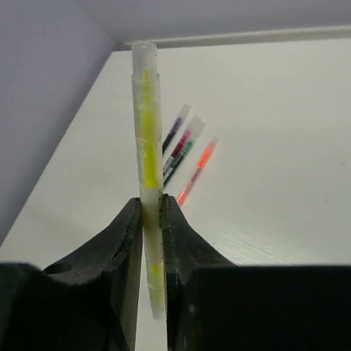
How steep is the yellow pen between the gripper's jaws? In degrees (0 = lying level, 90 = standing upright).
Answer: 49 degrees
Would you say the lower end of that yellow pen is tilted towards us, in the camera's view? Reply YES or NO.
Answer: NO
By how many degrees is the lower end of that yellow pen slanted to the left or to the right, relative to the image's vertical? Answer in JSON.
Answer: {"direction": "right", "degrees": 3}
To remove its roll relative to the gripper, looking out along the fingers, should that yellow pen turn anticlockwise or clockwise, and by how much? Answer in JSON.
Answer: {"turn": "none", "degrees": 0}
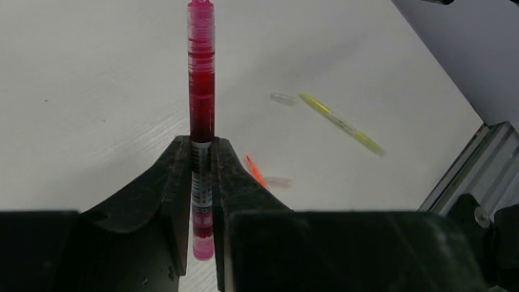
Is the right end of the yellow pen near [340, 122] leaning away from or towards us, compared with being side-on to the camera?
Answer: away
